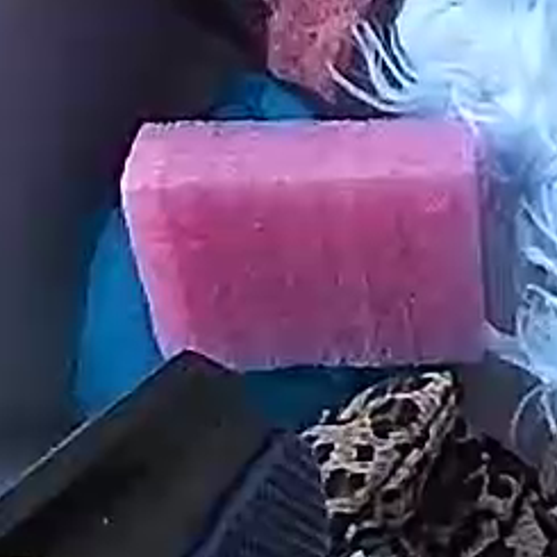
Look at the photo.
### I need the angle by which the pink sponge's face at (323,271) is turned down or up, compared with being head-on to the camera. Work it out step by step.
Normal (right, down, forward): x=-0.15, y=0.32, z=-0.93
Result: 19 degrees down

